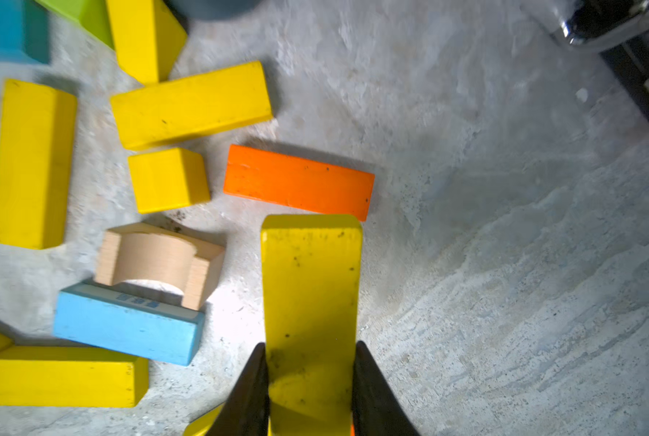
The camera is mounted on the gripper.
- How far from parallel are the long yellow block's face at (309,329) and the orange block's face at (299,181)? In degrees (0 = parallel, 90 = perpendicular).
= 6°
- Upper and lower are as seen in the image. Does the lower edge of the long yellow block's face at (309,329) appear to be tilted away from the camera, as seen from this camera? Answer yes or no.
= yes
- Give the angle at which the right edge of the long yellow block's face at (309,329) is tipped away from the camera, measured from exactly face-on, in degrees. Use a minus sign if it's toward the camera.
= 2
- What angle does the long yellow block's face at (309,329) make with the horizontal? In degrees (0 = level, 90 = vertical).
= 6°
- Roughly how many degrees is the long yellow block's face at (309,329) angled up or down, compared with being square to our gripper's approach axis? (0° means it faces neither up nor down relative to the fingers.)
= up by 14°
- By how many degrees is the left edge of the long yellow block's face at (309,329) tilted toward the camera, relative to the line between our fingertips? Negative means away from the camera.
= 1
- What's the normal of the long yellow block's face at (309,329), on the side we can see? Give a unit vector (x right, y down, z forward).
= [0.10, 0.22, -0.97]
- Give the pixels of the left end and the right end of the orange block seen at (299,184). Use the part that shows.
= (226,167) and (370,200)
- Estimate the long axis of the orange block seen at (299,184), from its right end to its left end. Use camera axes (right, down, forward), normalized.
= [-0.97, -0.21, -0.14]
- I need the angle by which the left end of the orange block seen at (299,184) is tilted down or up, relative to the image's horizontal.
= up by 13°
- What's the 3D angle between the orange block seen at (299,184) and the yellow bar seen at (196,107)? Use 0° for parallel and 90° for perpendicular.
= 26°
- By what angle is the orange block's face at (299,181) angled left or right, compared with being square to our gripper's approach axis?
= right by 2°
